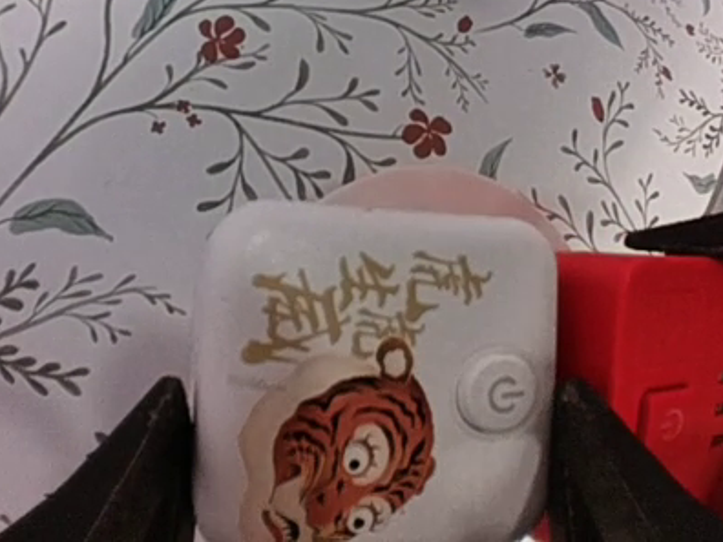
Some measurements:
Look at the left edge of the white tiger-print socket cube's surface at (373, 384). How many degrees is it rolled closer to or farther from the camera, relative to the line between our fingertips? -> closer by 17 degrees
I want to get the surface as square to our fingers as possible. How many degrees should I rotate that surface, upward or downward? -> turn it down by 43 degrees
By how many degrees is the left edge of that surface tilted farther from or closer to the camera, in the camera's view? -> closer by 17 degrees
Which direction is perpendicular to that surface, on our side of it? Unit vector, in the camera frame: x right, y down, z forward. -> [0.28, -0.03, -0.96]
